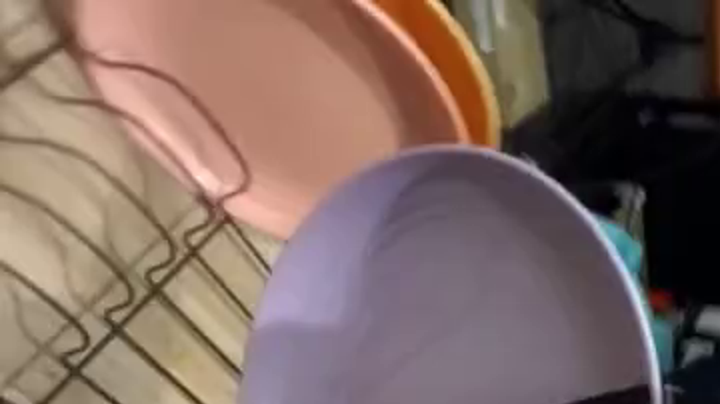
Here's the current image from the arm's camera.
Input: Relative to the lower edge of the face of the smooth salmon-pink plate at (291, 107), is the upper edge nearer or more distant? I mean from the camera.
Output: nearer
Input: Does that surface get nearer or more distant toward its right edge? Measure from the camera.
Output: nearer
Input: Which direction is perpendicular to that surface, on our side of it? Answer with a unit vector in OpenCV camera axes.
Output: [-0.30, 0.66, -0.69]
